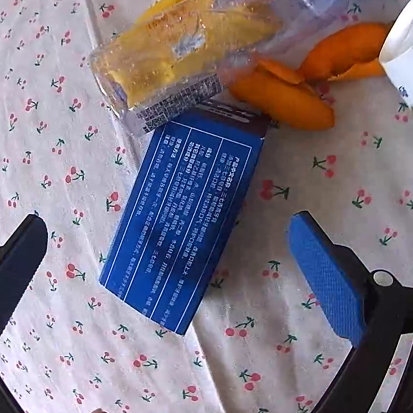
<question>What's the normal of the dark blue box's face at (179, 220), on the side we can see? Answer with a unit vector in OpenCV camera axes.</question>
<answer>(-0.17, 0.01, -0.99)</answer>
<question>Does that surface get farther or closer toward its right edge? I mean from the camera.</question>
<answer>Closer.</answer>
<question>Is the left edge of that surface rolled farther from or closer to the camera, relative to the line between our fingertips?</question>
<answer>Farther from the camera.</answer>
